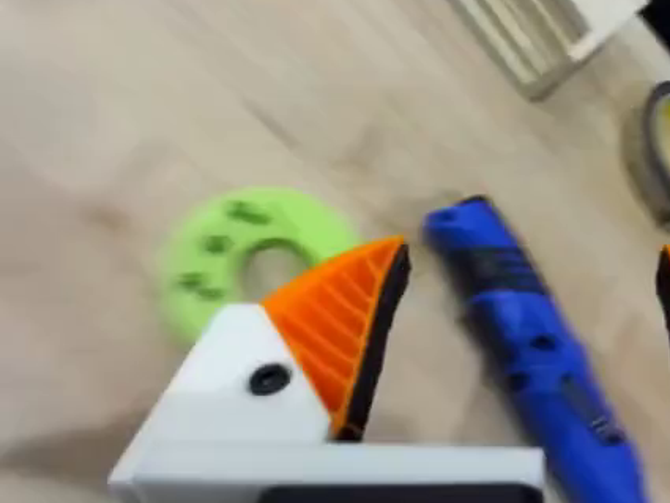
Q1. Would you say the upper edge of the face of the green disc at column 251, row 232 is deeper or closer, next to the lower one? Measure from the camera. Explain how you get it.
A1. Normal (right, down, forward): (0.25, -0.21, -0.94)
Result: Deeper.

